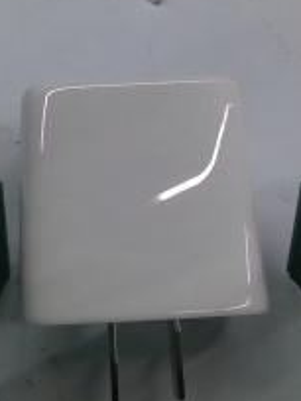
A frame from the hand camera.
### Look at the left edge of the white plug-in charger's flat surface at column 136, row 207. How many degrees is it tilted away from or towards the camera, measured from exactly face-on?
Towards by 2 degrees

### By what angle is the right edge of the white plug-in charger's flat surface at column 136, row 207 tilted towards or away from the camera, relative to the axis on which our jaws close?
Towards by 1 degree

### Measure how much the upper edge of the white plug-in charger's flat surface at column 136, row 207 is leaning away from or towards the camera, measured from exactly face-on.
Away by 14 degrees

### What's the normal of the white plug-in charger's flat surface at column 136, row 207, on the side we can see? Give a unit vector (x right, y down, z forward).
(0.07, -0.26, -0.96)

